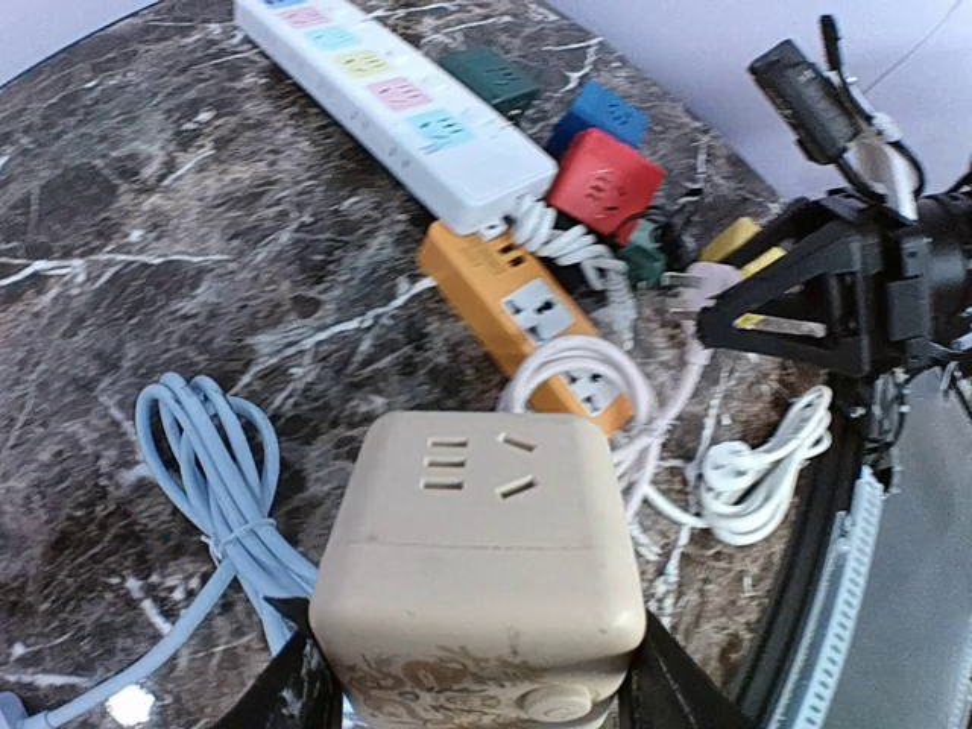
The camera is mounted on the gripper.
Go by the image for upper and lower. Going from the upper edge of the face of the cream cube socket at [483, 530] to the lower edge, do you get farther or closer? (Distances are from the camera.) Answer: Closer
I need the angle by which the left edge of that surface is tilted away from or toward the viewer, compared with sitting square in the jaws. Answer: 1° toward
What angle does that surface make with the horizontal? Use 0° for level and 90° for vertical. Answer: 41°
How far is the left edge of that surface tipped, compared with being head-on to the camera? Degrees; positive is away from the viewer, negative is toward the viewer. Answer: 0
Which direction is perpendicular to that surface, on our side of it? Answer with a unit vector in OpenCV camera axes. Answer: x=0.00, y=-0.86, z=-0.51
